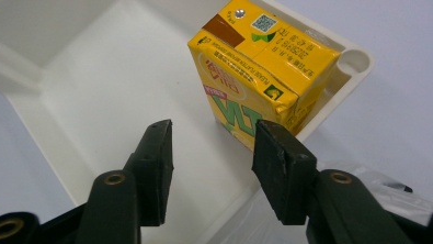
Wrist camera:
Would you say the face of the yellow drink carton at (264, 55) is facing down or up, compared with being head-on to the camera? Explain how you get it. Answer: Normal (right, down, forward): (-0.16, -0.35, -0.92)
Result: Up
